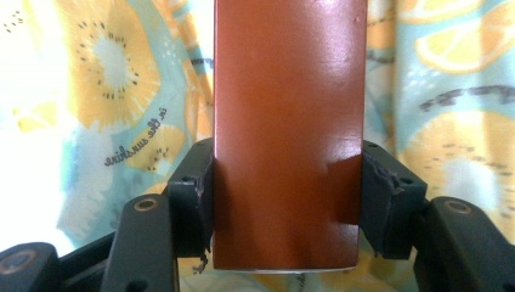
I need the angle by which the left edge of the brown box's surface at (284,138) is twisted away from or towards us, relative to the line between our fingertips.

1° away

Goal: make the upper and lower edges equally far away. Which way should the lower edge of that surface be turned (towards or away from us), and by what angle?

0°

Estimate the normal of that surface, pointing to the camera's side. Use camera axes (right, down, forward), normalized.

[0.00, 0.04, -1.00]

